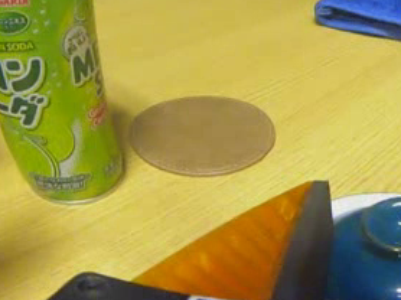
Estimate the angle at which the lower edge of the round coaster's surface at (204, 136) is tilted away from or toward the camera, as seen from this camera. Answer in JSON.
{"direction": "toward", "degrees": 55}
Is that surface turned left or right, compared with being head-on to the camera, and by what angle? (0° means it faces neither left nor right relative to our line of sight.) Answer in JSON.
{"direction": "left", "degrees": 5}
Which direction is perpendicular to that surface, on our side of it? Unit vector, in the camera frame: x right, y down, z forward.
x=-0.06, y=-0.79, z=-0.60
